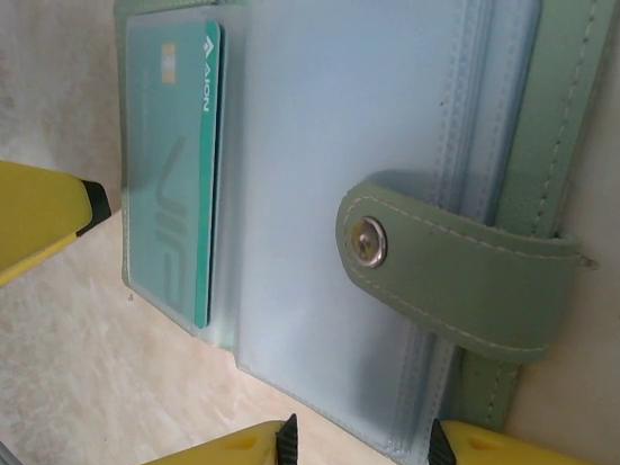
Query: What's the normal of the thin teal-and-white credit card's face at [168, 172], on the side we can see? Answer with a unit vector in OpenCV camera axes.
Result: x=-0.74, y=0.06, z=-0.67
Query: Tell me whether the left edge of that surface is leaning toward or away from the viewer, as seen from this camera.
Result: Away from the viewer
